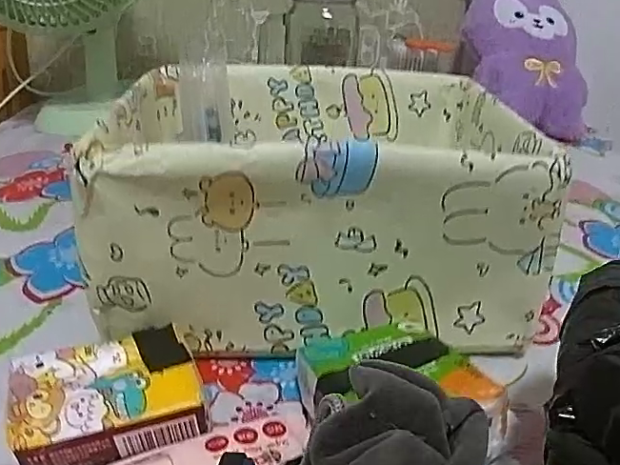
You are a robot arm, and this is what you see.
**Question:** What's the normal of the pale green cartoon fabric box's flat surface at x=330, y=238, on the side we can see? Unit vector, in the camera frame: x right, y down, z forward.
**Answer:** (0.07, 0.49, -0.87)

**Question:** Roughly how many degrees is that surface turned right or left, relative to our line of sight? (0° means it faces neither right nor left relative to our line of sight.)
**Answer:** Right by 6°.

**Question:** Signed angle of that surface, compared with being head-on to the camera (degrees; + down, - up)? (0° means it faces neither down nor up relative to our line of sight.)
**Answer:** 30

